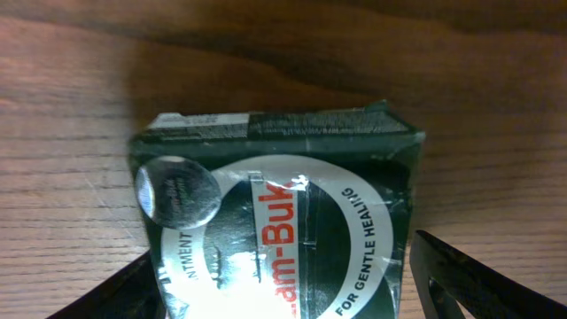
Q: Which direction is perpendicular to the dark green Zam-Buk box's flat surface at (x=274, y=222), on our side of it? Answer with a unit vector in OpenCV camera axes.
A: x=0.06, y=0.38, z=-0.92
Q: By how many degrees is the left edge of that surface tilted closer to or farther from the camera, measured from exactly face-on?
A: closer by 3°
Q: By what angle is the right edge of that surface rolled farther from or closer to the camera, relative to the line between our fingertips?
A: farther by 4°
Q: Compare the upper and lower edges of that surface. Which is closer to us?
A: upper
